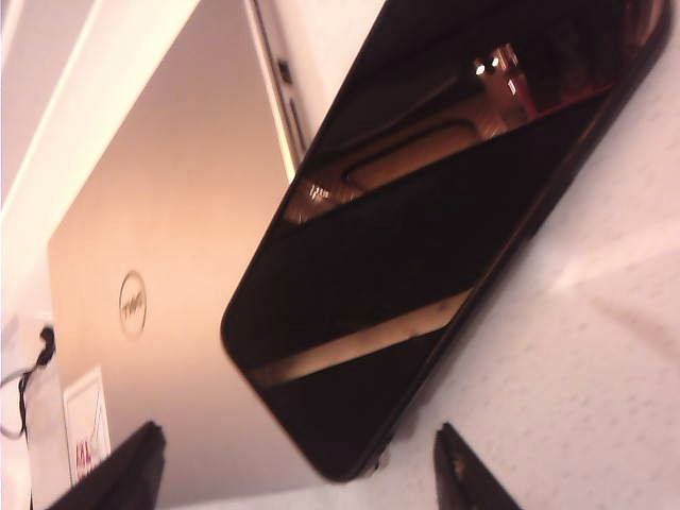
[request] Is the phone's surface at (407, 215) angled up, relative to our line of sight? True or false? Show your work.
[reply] Normal (right, down, forward): x=-0.57, y=-0.10, z=-0.81
Result: true
